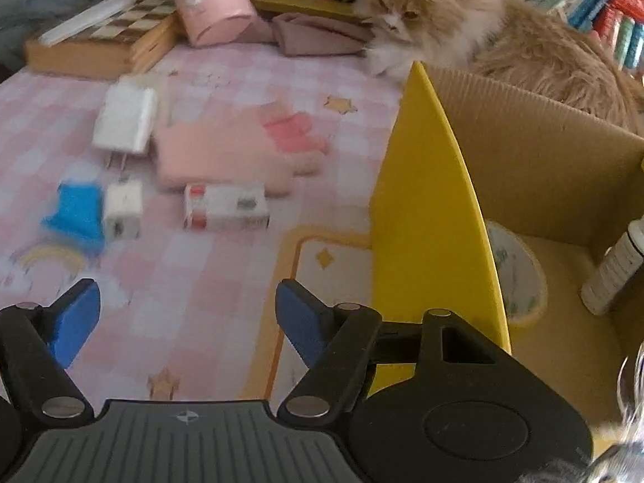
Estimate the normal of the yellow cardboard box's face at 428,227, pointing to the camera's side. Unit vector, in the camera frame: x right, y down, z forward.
(-0.98, -0.18, -0.12)
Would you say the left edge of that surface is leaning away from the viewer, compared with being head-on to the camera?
yes
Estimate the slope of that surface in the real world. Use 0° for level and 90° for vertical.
90 degrees
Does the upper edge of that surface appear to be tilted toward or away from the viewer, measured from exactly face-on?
away
